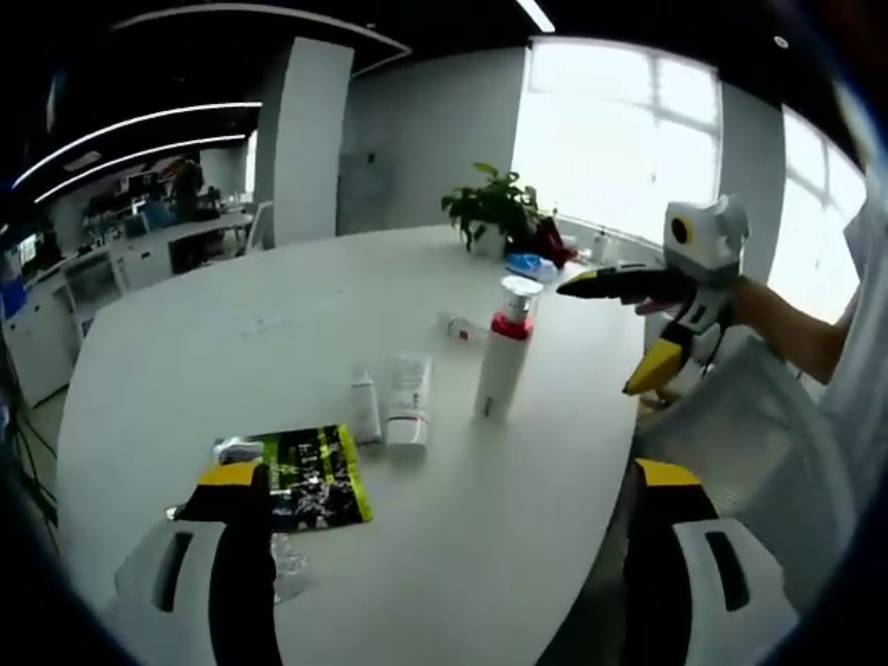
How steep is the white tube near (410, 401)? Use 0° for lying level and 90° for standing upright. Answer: 5 degrees.
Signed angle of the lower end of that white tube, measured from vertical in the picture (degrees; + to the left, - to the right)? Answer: 4
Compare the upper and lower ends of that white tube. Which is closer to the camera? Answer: Lower.
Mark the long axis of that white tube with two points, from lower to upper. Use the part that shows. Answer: (406, 447) and (413, 354)
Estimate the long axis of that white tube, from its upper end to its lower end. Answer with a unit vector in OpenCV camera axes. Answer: x=0.05, y=0.40, z=-0.91
